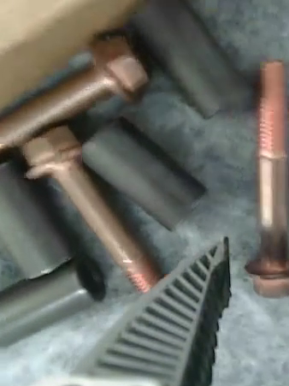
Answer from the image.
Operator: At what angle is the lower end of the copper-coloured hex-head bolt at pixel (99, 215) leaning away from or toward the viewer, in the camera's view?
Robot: 1° toward.
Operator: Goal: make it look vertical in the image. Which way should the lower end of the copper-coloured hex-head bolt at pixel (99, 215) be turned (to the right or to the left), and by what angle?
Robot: Turn it 37° left.
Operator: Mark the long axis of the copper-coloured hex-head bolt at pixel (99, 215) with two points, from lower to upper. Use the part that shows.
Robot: (153, 287) and (39, 135)
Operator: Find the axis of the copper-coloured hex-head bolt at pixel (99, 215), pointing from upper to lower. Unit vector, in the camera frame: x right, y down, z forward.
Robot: [0.55, 0.83, 0.00]
